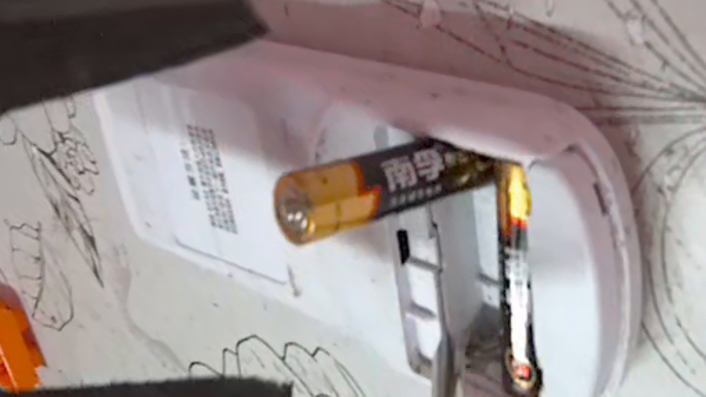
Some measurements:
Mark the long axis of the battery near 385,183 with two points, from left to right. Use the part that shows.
274,211 and 494,155
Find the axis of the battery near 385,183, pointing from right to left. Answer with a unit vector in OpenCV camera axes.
[-0.82, 0.20, -0.53]
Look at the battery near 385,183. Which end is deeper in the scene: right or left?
right
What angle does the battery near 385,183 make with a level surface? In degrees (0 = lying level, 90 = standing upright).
76°
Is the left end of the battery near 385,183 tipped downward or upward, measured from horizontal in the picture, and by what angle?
14° down
